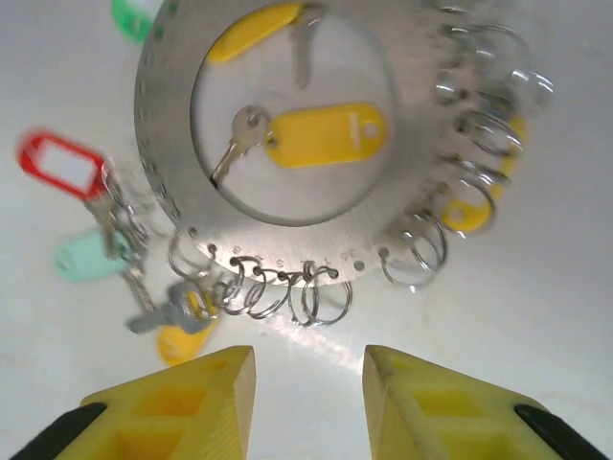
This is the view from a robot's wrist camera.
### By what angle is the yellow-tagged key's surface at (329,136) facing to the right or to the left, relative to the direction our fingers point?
9 degrees to the left

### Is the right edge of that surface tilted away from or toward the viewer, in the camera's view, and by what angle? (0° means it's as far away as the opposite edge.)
5 degrees toward the viewer

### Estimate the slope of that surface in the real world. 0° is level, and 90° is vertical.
3 degrees

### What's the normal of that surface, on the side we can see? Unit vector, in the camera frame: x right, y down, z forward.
(-0.15, 0.16, -0.98)

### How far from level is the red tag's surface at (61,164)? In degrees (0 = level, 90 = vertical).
0 degrees

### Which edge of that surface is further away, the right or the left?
The left edge

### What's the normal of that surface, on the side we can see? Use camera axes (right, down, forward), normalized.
(-0.19, 0.18, -0.96)

